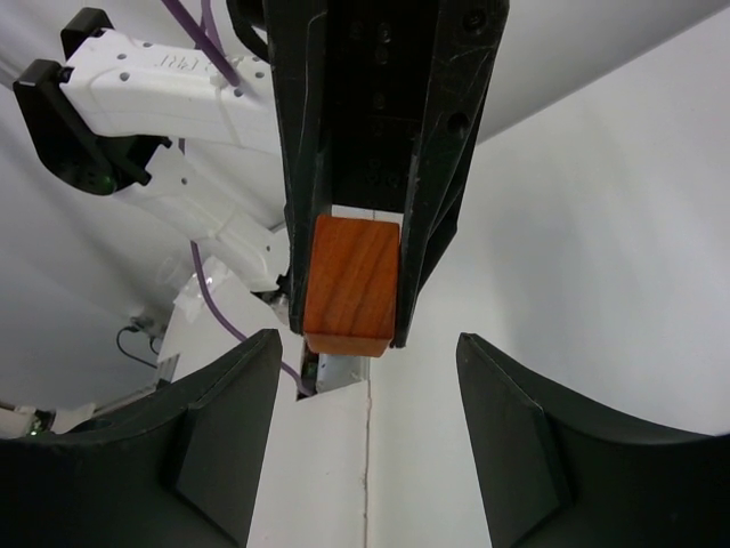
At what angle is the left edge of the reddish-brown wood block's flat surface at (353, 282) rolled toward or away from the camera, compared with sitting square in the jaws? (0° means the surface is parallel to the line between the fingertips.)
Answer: 2° toward
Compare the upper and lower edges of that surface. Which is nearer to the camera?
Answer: Lower
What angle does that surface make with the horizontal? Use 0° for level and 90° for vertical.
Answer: 44°
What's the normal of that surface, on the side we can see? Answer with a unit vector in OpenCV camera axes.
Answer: (0.02, -0.30, -0.95)
